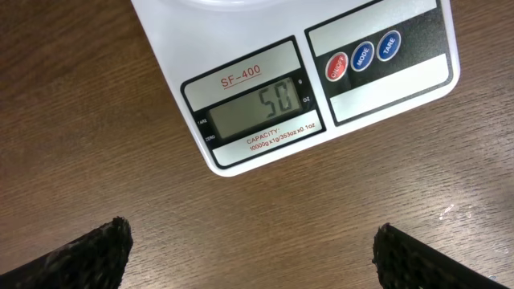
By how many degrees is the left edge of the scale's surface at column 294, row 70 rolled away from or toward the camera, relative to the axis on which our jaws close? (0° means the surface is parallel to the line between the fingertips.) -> Away from the camera by 1°
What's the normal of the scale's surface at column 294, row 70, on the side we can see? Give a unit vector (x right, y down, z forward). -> [-0.01, 0.27, -0.96]
